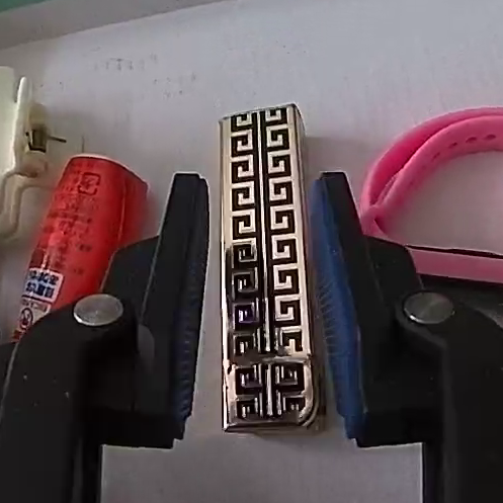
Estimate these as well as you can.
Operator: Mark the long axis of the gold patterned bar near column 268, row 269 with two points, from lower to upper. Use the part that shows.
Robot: column 278, row 431 and column 257, row 105
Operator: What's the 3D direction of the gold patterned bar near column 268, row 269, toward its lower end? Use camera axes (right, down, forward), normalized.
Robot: [0.05, 0.95, -0.32]
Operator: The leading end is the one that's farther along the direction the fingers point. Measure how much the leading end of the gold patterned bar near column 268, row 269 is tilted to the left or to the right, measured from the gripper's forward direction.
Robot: Left by 3°.
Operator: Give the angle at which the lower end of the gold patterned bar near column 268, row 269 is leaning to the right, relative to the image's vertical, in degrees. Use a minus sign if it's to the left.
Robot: 4
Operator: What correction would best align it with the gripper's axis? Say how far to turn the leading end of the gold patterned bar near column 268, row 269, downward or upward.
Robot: Turn it down by 36°.
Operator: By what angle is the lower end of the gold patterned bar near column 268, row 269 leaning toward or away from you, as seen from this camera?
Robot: Toward by 18°.
